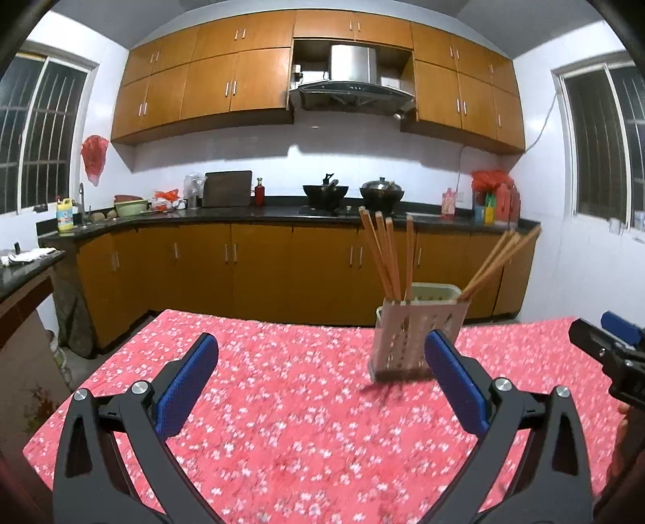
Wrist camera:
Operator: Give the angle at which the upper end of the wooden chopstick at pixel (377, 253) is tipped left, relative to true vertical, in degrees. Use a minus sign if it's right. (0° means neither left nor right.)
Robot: 22
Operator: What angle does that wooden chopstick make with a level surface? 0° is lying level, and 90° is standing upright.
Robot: 65°
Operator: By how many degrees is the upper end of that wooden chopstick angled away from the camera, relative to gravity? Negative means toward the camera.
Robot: -13
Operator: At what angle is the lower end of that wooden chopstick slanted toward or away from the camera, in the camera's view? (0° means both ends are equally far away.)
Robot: away by 25°
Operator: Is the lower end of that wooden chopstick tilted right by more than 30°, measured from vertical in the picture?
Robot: no
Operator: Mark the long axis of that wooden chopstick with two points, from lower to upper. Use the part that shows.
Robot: (390, 300) and (362, 207)
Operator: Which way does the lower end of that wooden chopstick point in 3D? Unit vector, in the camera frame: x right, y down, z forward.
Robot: [0.36, 0.86, 0.37]
